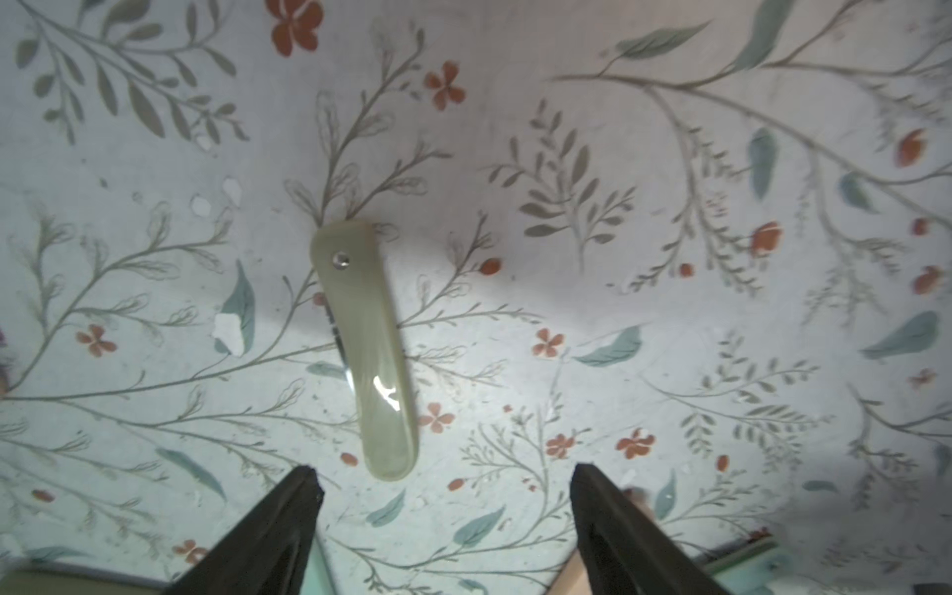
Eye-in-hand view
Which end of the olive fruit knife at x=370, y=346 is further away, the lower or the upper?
the lower end
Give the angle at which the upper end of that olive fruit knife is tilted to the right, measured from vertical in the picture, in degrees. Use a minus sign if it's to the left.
-12
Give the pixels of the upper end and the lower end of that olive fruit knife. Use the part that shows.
x=344, y=220 and x=398, y=480
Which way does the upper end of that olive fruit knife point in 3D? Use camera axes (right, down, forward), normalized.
(-0.09, -0.93, -0.36)
